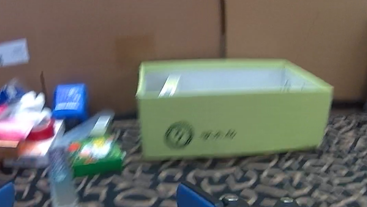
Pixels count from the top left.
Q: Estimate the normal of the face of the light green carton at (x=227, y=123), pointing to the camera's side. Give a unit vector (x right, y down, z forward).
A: x=0.12, y=0.39, z=-0.91
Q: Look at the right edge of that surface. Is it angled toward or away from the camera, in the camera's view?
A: away
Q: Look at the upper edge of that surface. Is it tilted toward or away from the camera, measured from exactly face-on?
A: toward
